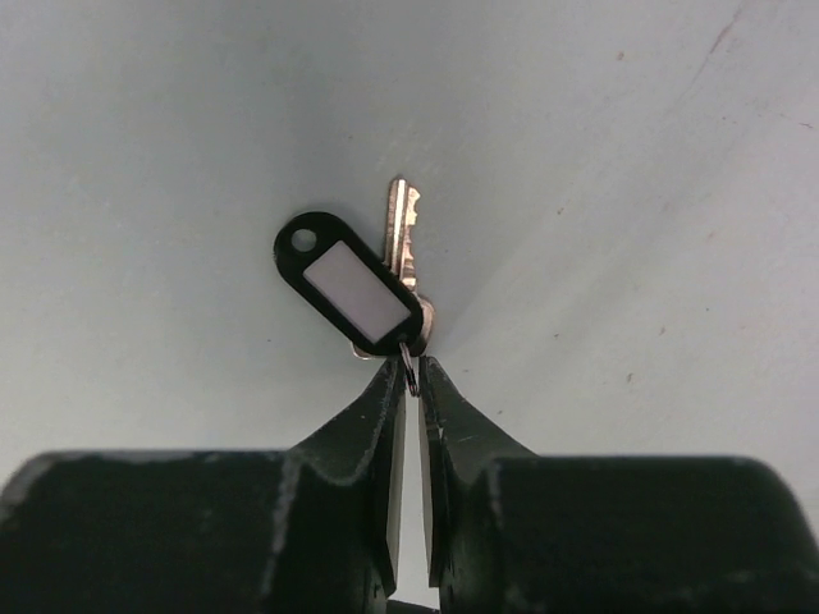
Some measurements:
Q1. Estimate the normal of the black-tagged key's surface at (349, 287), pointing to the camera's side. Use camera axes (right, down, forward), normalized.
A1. (0.20, 0.43, -0.88)

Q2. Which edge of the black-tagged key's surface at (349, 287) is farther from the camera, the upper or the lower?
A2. lower

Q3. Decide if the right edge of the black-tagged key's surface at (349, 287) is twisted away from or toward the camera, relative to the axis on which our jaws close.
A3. away

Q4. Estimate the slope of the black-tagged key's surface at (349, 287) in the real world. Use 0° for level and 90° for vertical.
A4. 3°

